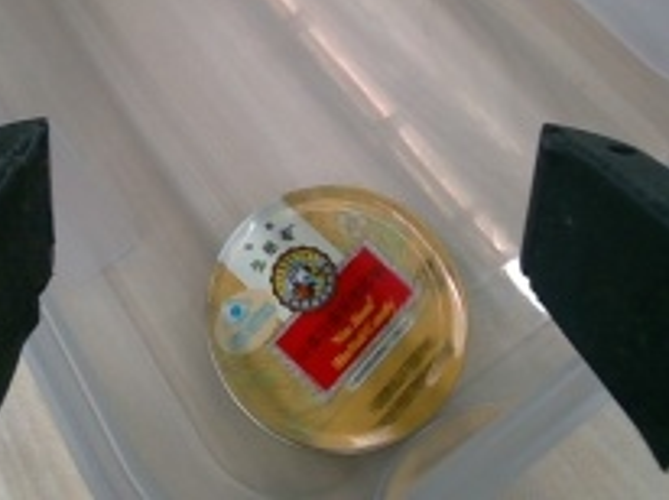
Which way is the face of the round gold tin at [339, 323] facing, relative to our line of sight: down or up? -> Up
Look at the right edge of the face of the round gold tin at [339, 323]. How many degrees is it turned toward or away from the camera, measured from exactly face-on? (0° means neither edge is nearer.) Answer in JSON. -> {"direction": "away", "degrees": 2}
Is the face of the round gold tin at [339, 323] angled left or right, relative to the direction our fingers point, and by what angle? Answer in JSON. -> {"direction": "left", "degrees": 10}
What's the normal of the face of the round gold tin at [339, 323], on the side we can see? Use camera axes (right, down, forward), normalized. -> (0.04, -0.27, -0.96)
